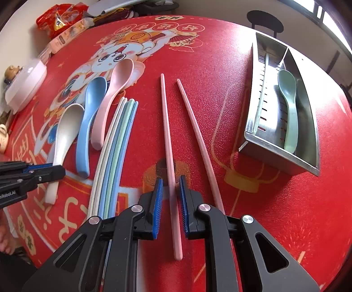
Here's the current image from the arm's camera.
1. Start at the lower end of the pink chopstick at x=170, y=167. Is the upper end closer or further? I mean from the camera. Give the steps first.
Ends: upper x=161, y=73; lower x=179, y=260
Axis, lower to upper (right, down, forward): [-0.11, -0.92, 0.37]
Result: further
